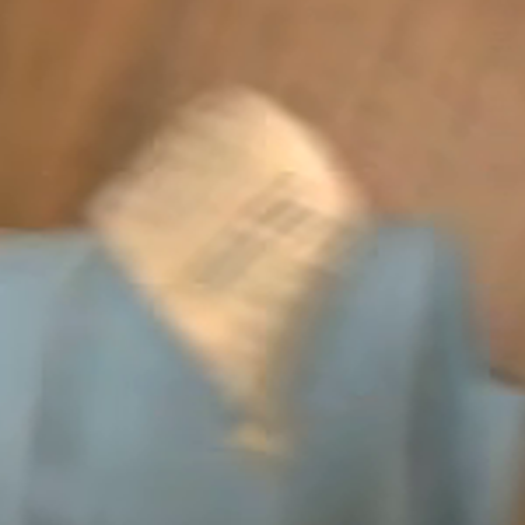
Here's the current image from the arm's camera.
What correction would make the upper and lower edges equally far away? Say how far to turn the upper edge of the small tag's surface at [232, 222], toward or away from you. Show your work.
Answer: Normal (right, down, forward): [-0.24, -0.17, -0.96]
Result: Turn it 12° toward me.
